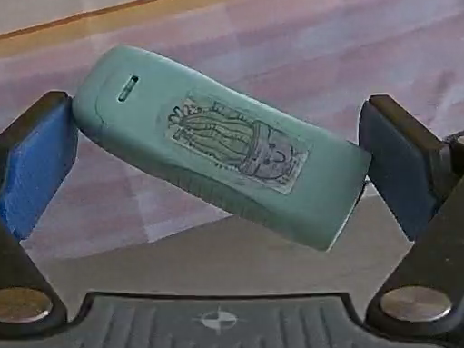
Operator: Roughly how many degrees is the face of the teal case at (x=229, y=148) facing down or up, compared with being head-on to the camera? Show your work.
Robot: Normal (right, down, forward): [0.00, -0.31, -0.95]
Result: up by 20°
